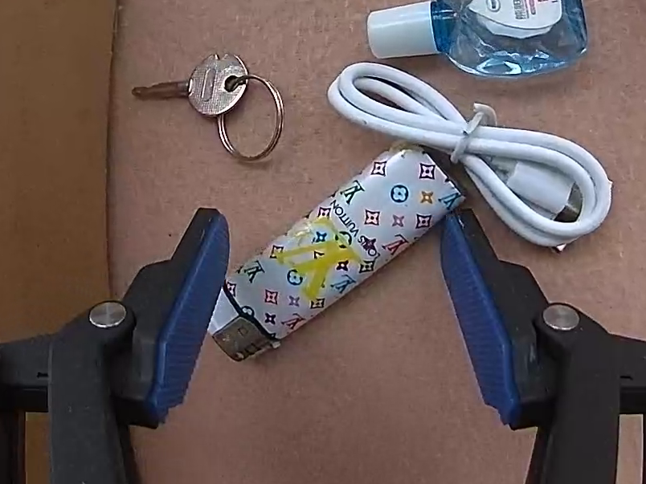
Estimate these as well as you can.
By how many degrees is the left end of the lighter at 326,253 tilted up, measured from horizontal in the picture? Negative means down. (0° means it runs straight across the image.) -39
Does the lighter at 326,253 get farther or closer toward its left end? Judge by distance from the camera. farther
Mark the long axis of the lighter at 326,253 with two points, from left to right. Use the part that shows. 214,340 and 434,160
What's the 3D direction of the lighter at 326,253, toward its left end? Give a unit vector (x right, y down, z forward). [-0.72, 0.61, 0.31]
